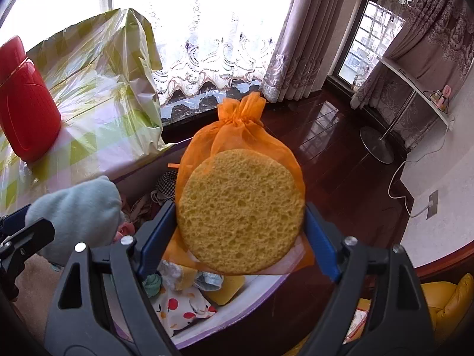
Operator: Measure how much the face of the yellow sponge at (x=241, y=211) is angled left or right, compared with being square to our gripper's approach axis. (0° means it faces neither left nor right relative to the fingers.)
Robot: 4° left
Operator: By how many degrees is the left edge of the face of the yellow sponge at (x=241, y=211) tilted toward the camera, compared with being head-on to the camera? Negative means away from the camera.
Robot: -3
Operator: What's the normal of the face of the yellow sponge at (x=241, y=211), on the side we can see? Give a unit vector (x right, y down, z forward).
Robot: (-0.07, -0.28, -0.96)
